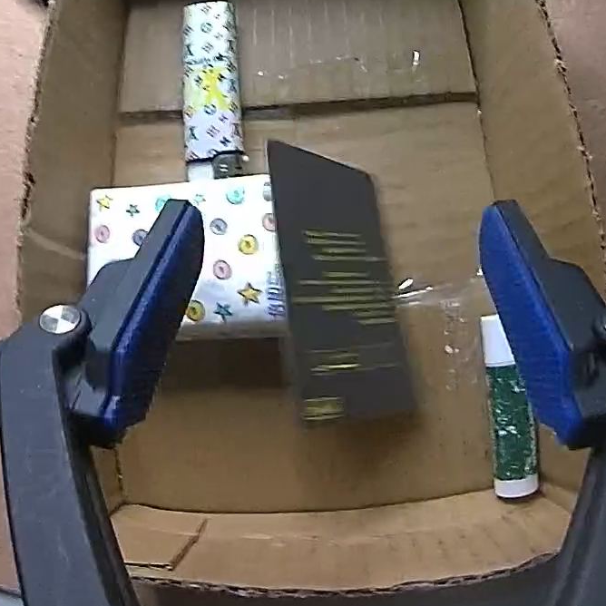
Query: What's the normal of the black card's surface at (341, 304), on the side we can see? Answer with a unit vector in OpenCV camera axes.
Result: x=0.51, y=-0.22, z=-0.84
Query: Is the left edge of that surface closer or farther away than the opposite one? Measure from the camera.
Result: closer
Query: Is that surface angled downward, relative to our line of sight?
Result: no
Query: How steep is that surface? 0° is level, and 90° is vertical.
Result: 35°
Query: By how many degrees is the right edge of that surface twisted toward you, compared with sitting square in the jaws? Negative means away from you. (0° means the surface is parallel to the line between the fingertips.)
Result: -33
